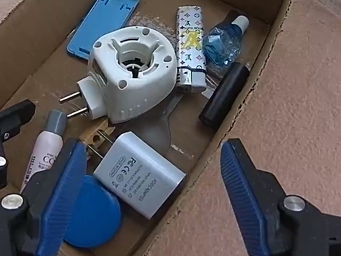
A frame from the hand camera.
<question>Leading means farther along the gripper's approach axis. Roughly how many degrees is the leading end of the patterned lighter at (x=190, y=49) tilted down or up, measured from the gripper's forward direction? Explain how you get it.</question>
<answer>Ends: upper (x=188, y=5); lower (x=191, y=93)
Axis, lower to upper (right, down, forward): (0.02, -0.92, 0.38)
Fingers: (-0.06, -0.44, 0.89)
Result: Up by 41 deg.</answer>
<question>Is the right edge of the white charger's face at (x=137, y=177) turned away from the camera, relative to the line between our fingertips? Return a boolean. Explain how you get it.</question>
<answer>Normal (right, down, forward): (-0.20, 0.09, -0.97)
Line between the fingertips: (1.00, 0.00, 0.06)
Result: False</answer>
